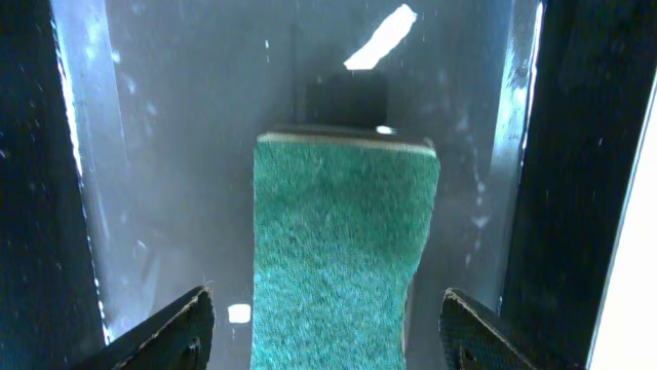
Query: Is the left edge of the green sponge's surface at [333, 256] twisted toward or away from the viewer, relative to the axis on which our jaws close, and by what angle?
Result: 4° away
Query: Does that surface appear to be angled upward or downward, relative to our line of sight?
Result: down
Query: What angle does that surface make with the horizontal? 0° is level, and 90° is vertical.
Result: 2°
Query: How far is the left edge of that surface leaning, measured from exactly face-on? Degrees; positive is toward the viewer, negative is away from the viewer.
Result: -4
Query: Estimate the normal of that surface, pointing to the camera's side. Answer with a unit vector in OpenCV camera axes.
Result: x=-0.07, y=0.22, z=-0.97
